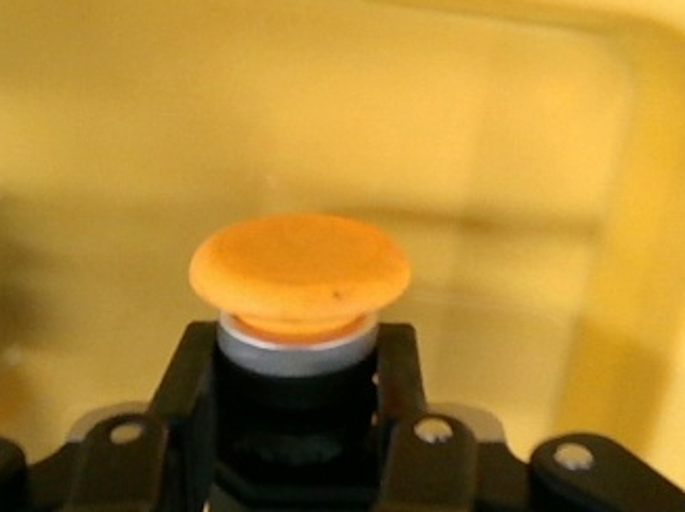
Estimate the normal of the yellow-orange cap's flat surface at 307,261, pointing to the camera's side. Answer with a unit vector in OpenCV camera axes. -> (0.02, -0.86, -0.51)
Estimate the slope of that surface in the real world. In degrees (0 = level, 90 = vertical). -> 88°.
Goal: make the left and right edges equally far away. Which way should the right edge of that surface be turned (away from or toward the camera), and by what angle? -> Turn it 1° toward the camera.
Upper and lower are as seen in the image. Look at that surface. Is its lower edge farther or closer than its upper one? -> Closer.
